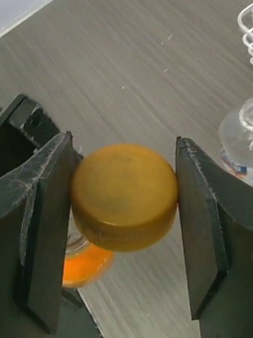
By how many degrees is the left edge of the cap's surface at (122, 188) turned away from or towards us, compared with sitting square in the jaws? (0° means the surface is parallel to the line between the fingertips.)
1° towards.
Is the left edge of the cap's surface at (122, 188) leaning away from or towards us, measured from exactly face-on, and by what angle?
0°.
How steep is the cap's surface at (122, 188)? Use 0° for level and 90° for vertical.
21°.
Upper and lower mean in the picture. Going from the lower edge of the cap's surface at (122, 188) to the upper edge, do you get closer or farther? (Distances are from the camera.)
Farther.
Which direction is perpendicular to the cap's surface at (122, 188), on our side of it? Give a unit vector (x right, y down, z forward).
(0.01, -0.58, -0.82)
